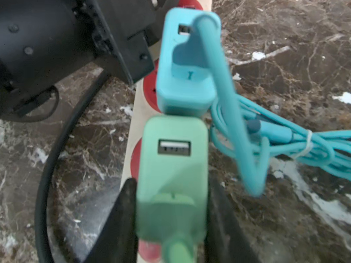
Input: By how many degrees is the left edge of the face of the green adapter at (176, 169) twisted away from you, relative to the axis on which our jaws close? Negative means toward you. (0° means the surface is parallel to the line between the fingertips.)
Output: -1
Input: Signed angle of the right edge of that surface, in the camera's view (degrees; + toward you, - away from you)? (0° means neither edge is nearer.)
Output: -2
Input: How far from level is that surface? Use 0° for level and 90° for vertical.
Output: 9°.
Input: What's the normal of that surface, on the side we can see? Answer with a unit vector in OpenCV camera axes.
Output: x=0.03, y=-0.10, z=-0.99
